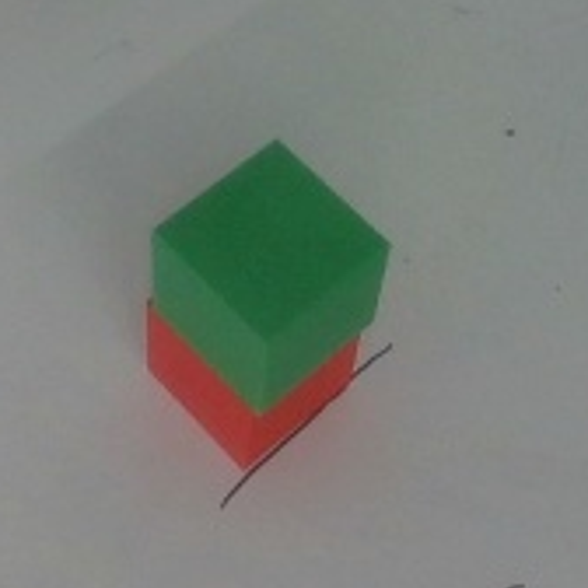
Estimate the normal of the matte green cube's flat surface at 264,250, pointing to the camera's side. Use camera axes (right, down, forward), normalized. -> [0.04, -0.34, -0.94]
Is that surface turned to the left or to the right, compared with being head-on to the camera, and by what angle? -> 2 deg to the right
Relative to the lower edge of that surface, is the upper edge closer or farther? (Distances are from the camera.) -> farther
